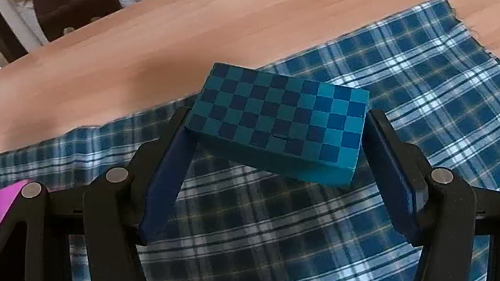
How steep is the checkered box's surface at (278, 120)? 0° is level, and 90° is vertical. 9°.
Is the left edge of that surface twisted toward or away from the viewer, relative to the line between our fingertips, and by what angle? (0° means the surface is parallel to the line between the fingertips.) 6° away.
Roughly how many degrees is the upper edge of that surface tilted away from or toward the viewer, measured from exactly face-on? 27° away.
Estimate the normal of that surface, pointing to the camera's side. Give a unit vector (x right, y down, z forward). x=-0.17, y=-0.39, z=-0.90
